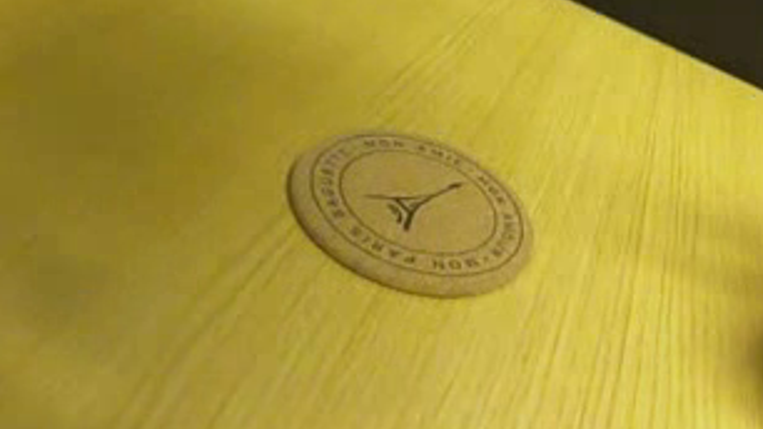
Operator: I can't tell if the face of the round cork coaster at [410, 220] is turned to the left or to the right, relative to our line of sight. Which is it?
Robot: Right.
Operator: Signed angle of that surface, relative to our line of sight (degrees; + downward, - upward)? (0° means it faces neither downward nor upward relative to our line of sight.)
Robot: -48
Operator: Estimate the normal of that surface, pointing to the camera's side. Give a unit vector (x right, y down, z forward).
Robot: x=0.26, y=-0.71, z=-0.65
